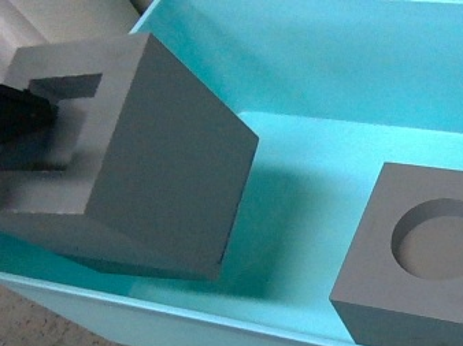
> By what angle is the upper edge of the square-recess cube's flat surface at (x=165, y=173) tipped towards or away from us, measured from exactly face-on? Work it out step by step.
Normal (right, down, forward): (0.71, -0.06, -0.71)
Result: 5° away.
